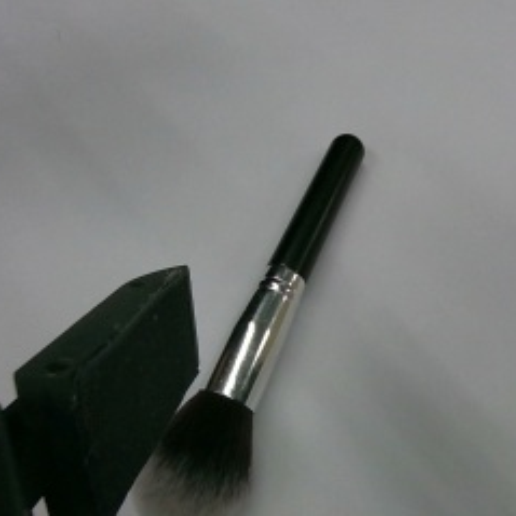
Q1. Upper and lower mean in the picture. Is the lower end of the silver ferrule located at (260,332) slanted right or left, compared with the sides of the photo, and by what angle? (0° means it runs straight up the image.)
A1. 24 deg left.

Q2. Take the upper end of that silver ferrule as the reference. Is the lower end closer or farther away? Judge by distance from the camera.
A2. Closer.

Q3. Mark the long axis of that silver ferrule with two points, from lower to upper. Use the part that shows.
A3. (229,400) and (289,268)

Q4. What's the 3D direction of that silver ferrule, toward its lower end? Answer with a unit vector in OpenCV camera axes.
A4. x=-0.39, y=0.79, z=-0.48

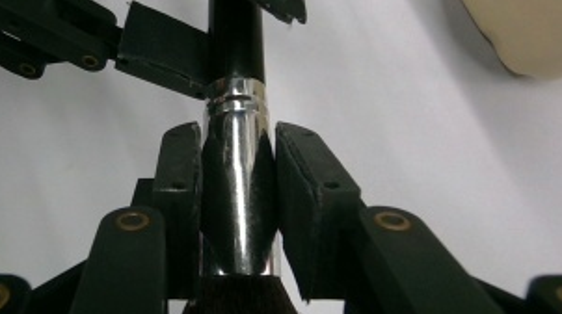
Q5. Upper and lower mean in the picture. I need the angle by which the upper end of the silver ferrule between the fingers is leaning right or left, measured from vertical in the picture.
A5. 1 deg left.

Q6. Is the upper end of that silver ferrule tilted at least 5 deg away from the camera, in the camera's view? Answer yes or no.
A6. Yes.

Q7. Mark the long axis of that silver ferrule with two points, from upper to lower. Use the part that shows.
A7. (235,79) and (239,274)

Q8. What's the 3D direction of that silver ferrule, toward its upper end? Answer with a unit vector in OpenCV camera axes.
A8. x=-0.05, y=-0.96, z=0.27

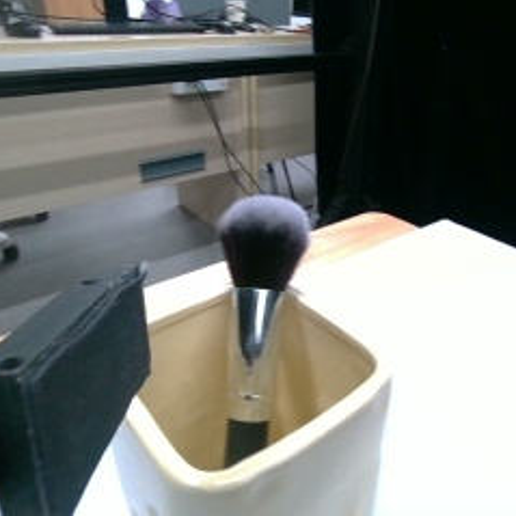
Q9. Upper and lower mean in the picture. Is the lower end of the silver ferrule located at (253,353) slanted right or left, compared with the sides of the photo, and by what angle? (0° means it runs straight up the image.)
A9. 3 deg left.

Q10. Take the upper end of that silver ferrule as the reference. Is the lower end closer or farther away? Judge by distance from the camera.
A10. Farther away.

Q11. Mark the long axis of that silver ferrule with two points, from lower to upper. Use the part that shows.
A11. (249,420) and (257,289)

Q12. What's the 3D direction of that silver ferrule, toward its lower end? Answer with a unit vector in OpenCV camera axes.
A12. x=-0.06, y=0.99, z=0.11

